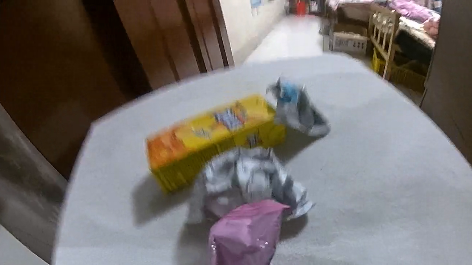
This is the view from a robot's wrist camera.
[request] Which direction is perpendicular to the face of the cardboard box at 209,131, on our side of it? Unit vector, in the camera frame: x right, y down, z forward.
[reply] (-0.12, -0.80, -0.59)
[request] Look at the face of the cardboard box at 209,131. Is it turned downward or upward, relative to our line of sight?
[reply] Up
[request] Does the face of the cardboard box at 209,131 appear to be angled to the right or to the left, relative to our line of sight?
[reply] Left
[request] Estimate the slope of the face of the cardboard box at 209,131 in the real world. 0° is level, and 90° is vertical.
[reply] 4°
